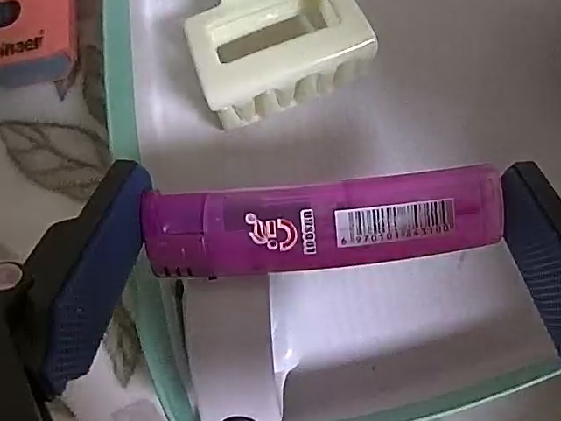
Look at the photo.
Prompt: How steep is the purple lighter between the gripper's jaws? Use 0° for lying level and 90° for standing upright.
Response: 2 degrees

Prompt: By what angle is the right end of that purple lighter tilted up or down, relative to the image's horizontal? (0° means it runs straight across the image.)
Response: 7 degrees up

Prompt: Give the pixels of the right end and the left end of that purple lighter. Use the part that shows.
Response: (503, 197) and (143, 243)

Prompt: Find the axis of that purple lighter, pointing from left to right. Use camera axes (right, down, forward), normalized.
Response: [0.99, -0.12, -0.05]

